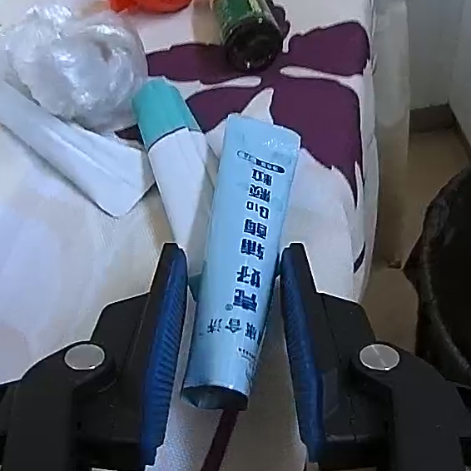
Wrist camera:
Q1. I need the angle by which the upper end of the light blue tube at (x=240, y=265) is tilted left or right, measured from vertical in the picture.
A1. Right by 9°

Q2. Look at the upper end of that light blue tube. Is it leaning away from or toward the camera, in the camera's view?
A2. Away

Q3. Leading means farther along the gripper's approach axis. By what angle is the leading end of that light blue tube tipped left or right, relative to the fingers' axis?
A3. Right by 10°

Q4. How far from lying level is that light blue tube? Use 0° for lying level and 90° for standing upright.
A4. 8°

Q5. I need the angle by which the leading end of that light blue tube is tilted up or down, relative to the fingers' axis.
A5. Up by 36°

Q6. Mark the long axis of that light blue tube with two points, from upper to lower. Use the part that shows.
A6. (x=262, y=119) and (x=217, y=409)

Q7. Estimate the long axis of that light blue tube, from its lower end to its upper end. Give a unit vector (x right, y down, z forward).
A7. [0.14, -0.88, 0.46]

